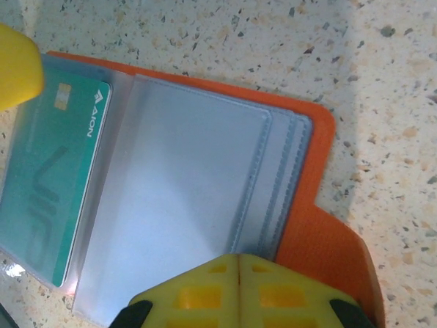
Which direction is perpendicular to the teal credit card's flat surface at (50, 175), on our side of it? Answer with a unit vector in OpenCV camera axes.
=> [-0.47, -0.03, -0.88]
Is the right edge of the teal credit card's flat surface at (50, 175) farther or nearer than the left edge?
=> nearer
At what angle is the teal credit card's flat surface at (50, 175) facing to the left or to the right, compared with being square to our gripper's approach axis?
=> left by 27°
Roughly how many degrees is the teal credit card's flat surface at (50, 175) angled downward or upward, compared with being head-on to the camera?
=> up by 1°
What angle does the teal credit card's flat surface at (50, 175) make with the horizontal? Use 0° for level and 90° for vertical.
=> 2°
